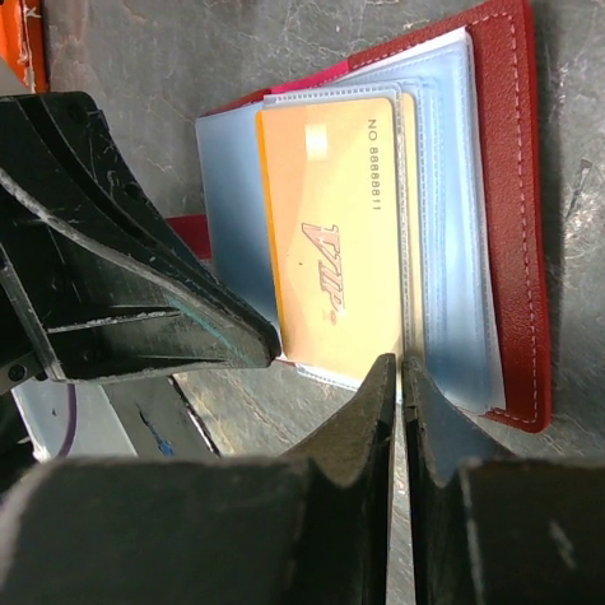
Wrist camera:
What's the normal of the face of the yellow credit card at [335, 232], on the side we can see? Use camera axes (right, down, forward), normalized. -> [-0.73, 0.27, -0.63]
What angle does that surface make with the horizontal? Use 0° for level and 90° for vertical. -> 7 degrees.
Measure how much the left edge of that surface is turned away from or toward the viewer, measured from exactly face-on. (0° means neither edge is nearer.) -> 45 degrees away from the viewer.
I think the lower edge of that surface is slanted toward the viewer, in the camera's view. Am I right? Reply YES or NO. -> NO
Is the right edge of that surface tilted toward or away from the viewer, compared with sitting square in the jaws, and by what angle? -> 37 degrees toward the viewer.
